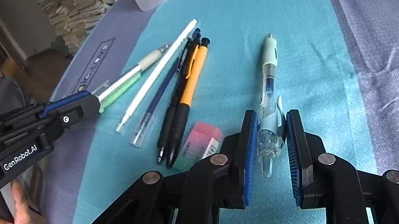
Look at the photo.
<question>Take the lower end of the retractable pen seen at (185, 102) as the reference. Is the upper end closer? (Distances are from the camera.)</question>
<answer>No.</answer>
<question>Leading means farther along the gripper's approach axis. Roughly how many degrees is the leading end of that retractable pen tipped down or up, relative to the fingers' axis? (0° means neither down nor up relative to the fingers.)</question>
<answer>Up by 31°.</answer>
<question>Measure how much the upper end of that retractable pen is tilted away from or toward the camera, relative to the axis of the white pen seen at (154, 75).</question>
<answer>Away from the camera by 12°.</answer>
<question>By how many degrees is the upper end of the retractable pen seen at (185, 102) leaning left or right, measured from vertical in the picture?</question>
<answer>Right by 16°.</answer>
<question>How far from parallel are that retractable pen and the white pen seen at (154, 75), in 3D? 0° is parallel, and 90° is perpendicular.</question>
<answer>17°.</answer>
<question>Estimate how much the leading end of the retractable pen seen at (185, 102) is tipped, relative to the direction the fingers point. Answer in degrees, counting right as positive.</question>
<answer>2</answer>
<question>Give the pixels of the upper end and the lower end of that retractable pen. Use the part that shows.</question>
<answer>(206, 38) and (169, 167)</answer>
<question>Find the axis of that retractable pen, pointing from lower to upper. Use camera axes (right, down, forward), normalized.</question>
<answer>x=0.22, y=-0.86, z=0.46</answer>
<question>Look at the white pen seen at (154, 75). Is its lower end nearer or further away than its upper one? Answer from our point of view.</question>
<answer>Nearer.</answer>
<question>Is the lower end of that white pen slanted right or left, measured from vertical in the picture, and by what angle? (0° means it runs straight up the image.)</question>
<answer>Left by 35°.</answer>
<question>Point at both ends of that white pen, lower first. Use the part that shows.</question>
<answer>(117, 132) and (196, 20)</answer>
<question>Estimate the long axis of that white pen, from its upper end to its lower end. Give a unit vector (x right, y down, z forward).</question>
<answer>x=-0.47, y=0.83, z=-0.29</answer>
